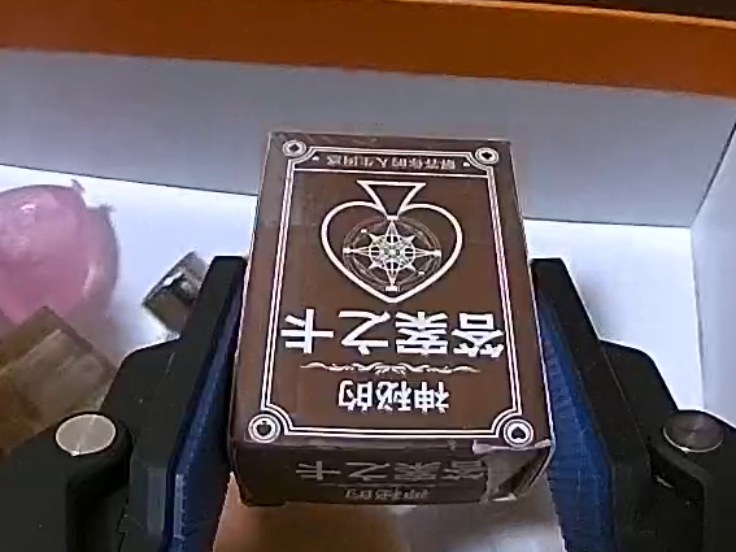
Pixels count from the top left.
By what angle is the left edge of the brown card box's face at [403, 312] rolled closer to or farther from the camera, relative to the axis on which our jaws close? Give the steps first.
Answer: Normal (right, down, forward): x=0.03, y=-0.56, z=-0.83
Line between the fingertips: x=1.00, y=0.00, z=-0.01
Result: 2 degrees closer.
